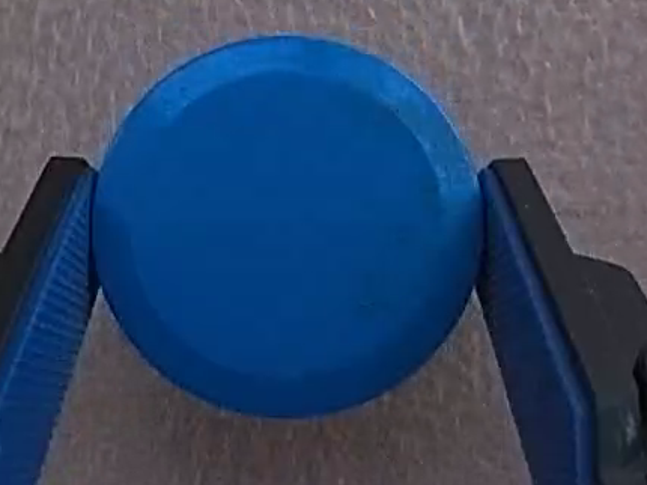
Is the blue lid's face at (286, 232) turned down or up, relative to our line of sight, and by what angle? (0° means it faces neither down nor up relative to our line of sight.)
Down by 1°
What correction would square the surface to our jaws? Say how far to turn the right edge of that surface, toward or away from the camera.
Turn it away from the camera by 3°
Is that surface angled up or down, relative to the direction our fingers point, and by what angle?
Up by 31°
